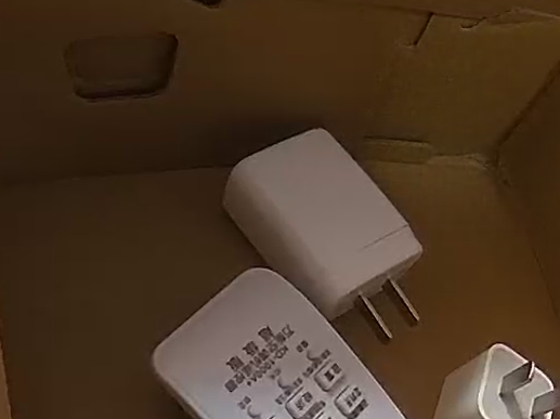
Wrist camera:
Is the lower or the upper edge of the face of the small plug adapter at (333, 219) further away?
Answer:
The upper edge.
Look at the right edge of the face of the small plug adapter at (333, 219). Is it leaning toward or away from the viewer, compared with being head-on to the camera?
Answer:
Away from the viewer.
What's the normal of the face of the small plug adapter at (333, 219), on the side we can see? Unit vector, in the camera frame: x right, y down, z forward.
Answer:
(0.24, -0.51, -0.83)
